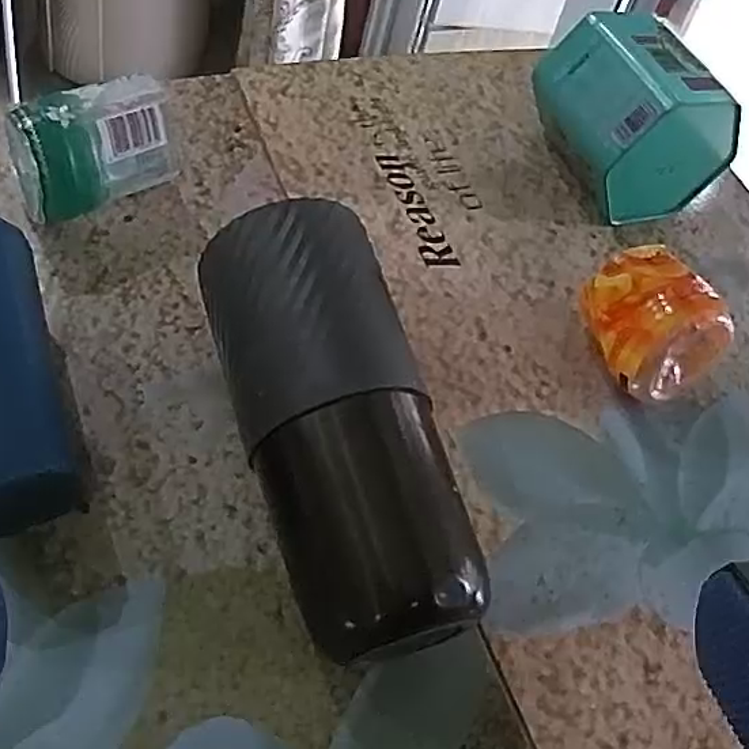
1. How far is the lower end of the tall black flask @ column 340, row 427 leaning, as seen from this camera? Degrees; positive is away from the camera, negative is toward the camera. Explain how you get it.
Ends: lower column 406, row 652; upper column 276, row 200
Axis, upper to lower (right, down, forward): [0.28, 0.89, -0.37]
Result: -21
